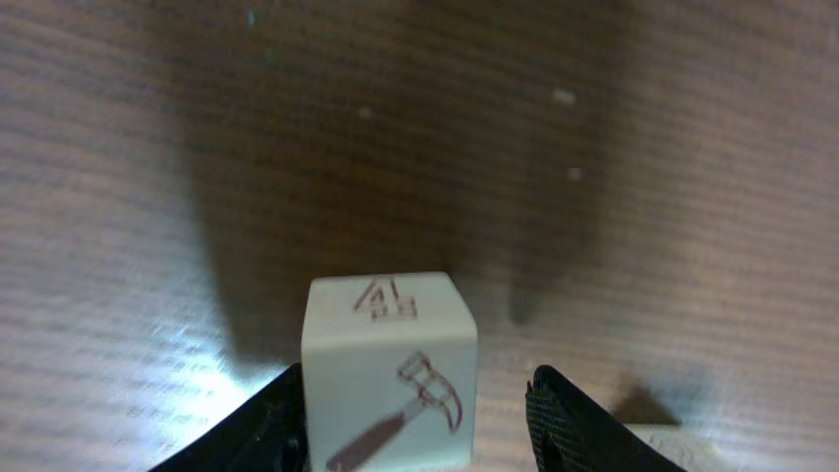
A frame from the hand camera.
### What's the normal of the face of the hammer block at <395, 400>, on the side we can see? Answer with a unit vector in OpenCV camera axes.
(0.16, 0.17, -0.97)

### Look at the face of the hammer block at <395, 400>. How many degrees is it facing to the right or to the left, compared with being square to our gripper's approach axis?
10° right

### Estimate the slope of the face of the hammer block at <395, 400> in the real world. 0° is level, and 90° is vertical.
7°

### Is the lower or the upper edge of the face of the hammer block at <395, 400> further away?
lower

